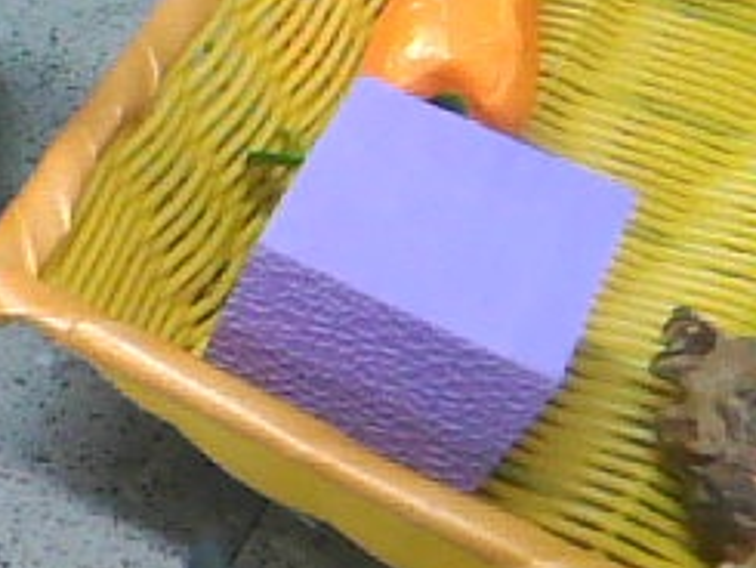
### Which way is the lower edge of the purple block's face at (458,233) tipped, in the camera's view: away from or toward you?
toward me

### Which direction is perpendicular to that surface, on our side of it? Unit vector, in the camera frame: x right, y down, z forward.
(0.33, -0.62, -0.71)

